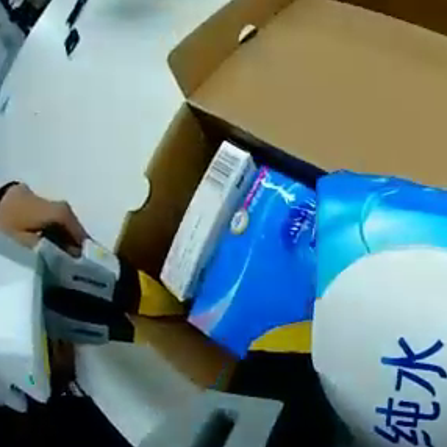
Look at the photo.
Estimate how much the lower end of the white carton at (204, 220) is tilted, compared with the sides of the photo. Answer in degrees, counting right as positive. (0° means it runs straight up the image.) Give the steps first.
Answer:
Ends: lower (171, 294); upper (244, 150)
Result: -27
